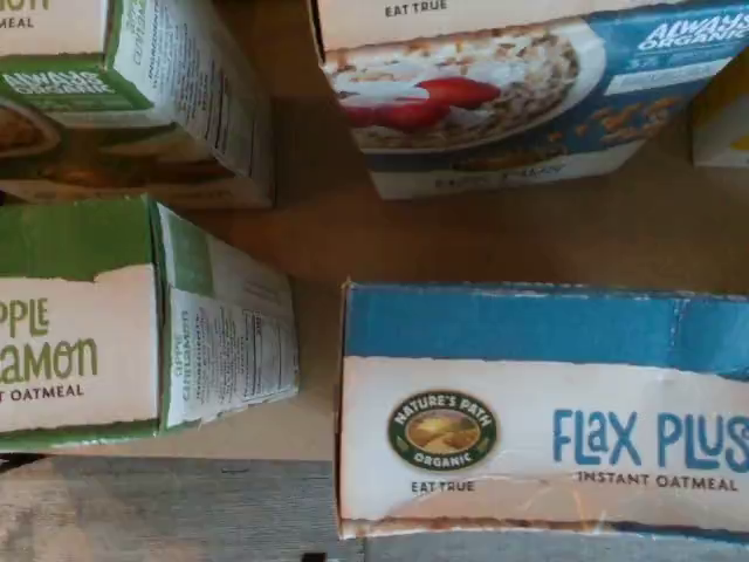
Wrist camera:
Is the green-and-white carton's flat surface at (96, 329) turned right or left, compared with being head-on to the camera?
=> left
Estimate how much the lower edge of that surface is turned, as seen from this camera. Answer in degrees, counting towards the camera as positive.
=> 4
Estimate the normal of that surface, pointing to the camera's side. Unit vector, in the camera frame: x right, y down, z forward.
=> (-0.09, -0.13, -0.99)
